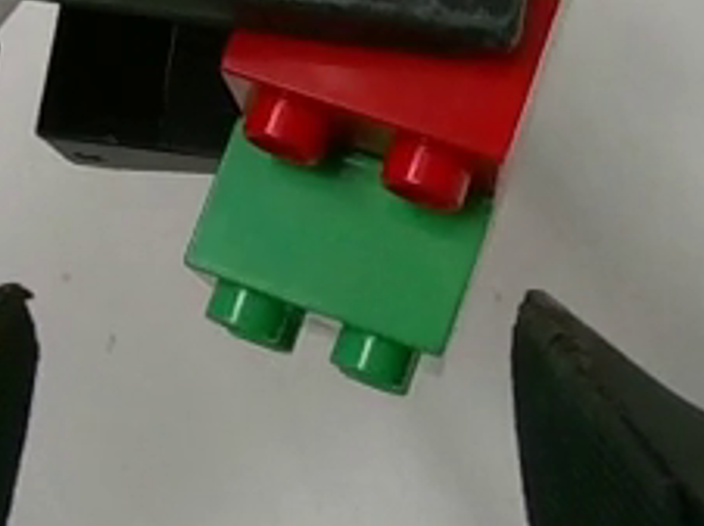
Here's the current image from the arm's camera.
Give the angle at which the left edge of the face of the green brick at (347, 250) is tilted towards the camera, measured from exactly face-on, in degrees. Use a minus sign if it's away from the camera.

-8

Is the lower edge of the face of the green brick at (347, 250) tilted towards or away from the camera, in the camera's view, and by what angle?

3° towards

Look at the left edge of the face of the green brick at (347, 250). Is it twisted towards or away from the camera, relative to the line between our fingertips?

Away

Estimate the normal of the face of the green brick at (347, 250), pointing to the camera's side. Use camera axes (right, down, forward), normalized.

(-0.13, -0.04, -0.99)

